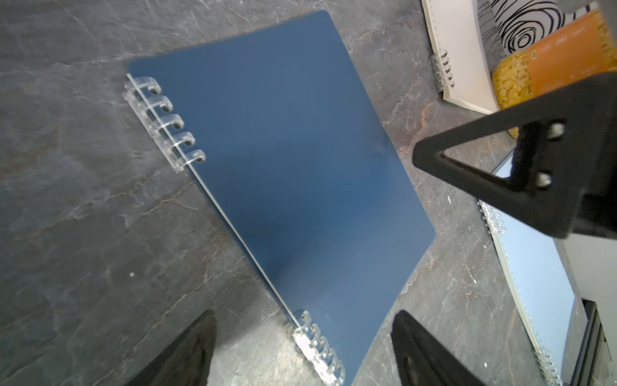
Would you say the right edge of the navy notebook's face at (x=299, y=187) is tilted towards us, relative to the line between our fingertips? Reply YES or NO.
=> NO
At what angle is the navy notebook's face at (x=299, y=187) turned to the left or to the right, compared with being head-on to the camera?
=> to the right by 28 degrees
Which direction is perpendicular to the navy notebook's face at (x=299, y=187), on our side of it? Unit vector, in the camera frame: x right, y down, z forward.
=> (0.49, -0.18, -0.85)
